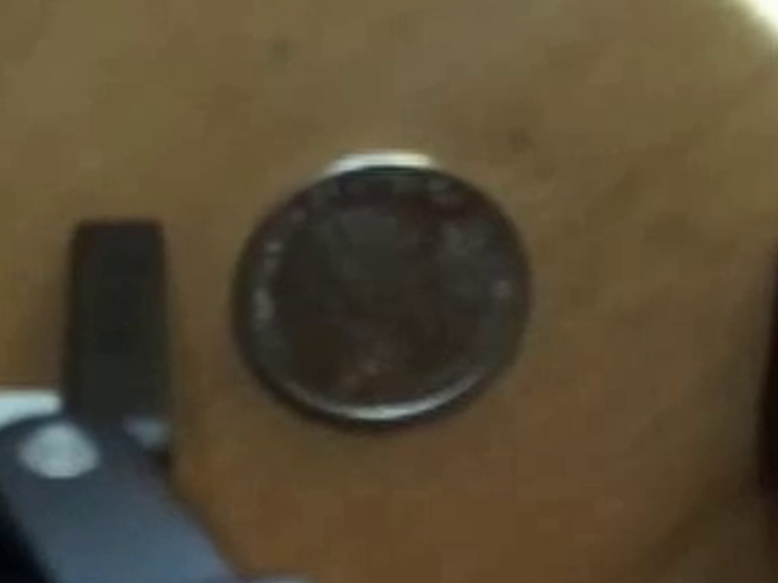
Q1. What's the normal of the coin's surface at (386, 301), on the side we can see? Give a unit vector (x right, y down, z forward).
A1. [0.13, 0.43, -0.89]

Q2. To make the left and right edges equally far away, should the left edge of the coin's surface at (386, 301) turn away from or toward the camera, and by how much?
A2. turn it 8° away from the camera

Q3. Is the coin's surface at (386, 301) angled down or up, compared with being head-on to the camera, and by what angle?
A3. 26° down

